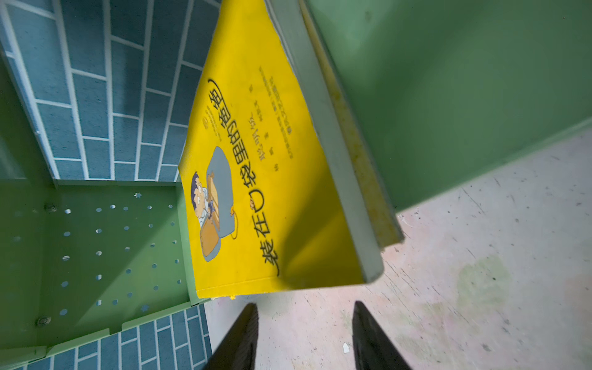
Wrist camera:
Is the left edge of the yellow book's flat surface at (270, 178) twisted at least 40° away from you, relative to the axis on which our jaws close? Yes.
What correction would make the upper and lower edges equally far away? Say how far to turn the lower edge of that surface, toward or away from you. Turn it 4° toward me.
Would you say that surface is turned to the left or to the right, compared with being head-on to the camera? Left.
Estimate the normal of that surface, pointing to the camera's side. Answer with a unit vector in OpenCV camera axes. x=-0.76, y=0.06, z=-0.65
